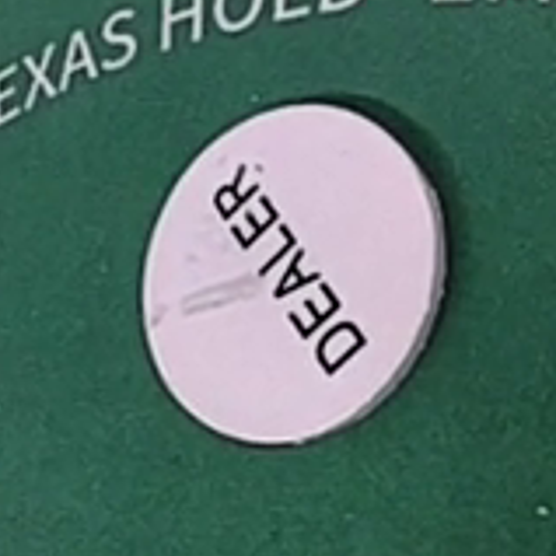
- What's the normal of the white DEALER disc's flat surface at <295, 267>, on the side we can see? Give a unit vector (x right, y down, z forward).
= (-0.53, -0.21, -0.82)
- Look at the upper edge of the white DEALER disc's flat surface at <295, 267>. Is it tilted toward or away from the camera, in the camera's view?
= away
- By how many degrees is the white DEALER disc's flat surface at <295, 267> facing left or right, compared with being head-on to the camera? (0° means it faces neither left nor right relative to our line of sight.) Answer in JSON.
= {"direction": "left", "degrees": 32}
